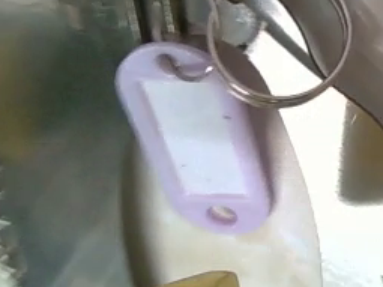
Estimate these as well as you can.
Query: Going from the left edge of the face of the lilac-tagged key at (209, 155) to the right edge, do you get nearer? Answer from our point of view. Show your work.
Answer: Normal (right, down, forward): [-0.31, 0.71, -0.63]
Result: yes
